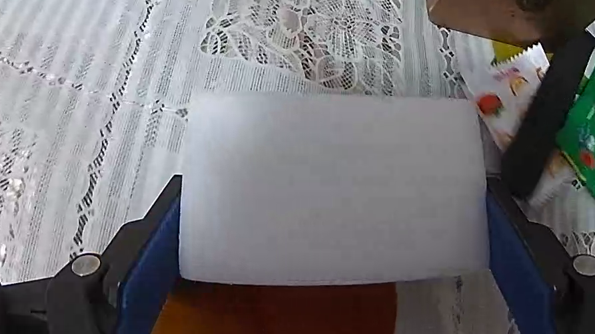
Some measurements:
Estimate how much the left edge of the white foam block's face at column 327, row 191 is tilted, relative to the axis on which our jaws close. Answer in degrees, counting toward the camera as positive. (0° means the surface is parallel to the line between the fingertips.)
6

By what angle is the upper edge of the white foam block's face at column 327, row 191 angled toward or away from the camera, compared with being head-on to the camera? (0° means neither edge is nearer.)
7 degrees away

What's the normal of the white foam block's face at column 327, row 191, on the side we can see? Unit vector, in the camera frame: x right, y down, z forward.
(0.04, -0.19, -0.98)

